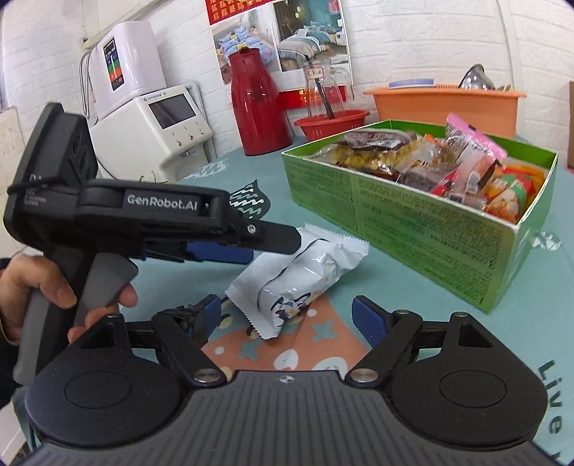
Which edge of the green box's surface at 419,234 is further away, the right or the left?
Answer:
left
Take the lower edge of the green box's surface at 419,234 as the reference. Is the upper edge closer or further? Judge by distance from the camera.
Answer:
closer
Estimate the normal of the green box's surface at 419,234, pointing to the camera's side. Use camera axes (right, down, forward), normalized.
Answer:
[-0.85, 0.44, -0.30]
